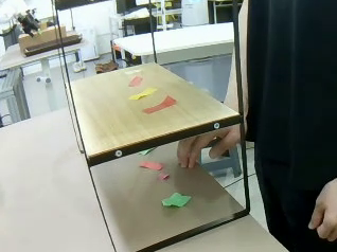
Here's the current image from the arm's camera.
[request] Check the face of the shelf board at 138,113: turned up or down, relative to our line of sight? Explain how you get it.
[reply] Normal (right, down, forward): (-0.14, -0.92, -0.37)
Result: up
